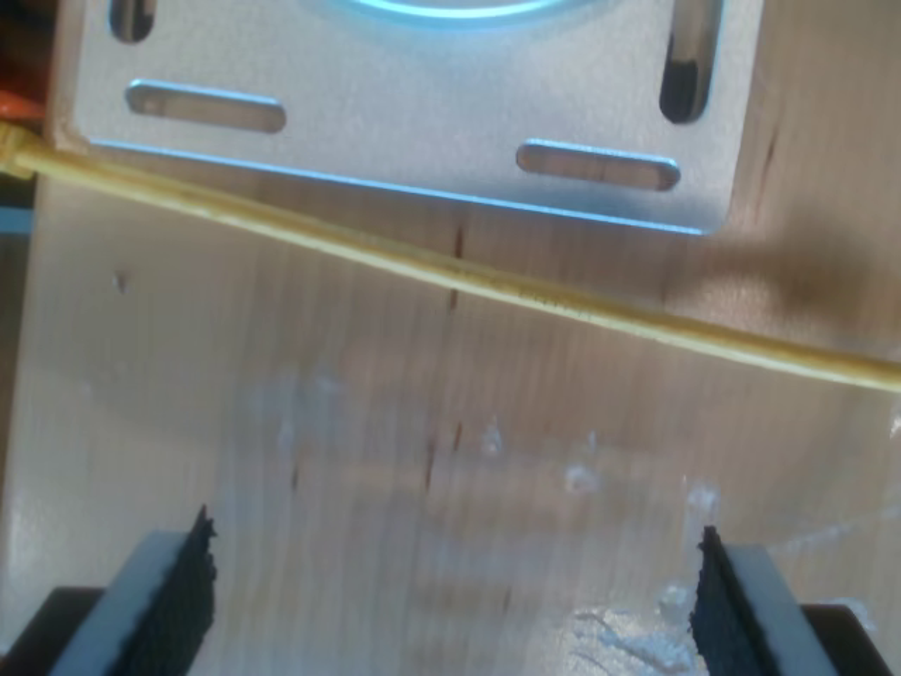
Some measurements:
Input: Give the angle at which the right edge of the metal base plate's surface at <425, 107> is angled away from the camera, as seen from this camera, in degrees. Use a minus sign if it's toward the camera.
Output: -3
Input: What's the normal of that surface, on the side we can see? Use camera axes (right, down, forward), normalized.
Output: (-0.02, 0.14, -0.99)
